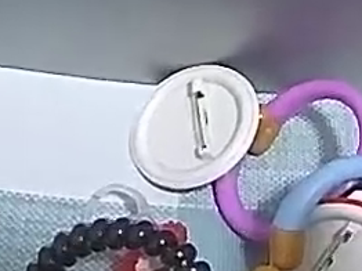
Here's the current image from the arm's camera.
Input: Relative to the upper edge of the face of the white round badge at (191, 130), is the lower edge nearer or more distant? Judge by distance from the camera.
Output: nearer
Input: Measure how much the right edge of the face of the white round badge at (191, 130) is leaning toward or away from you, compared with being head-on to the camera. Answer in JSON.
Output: {"direction": "toward", "degrees": 31}
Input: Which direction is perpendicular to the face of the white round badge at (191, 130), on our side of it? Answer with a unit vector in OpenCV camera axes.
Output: [-0.48, -0.42, -0.77]
